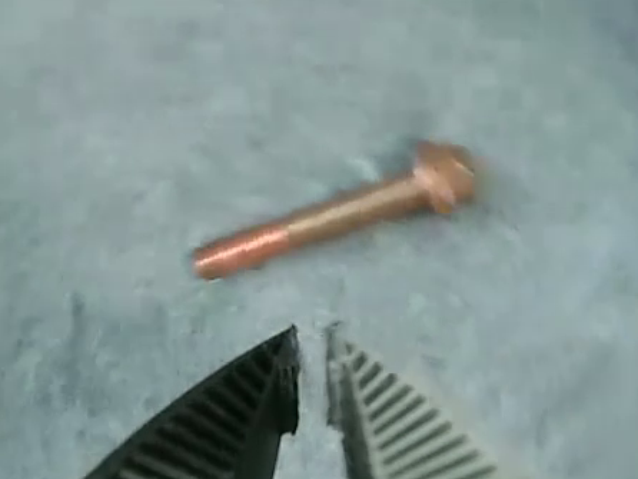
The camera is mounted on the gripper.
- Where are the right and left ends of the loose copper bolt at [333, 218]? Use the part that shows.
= [476, 167] and [191, 268]
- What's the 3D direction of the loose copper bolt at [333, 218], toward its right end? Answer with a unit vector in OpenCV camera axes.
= x=0.91, y=-0.31, z=-0.29
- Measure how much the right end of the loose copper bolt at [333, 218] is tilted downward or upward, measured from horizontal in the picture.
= up by 19 degrees
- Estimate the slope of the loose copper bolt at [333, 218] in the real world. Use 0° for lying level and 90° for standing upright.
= 2 degrees
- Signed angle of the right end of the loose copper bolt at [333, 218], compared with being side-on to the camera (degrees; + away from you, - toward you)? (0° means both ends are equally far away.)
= -16
